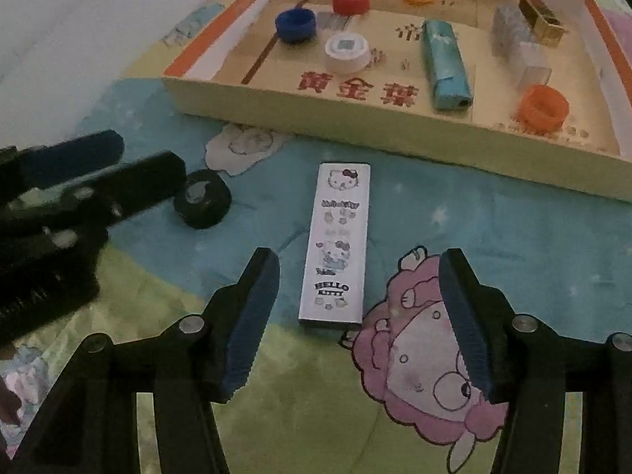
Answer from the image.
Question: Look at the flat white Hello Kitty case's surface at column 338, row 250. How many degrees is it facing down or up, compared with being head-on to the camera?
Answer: Up by 23 degrees.

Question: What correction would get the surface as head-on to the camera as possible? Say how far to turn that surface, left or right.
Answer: Turn it right by 7 degrees.

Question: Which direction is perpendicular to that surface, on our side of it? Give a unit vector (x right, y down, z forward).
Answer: (-0.17, -0.42, -0.89)

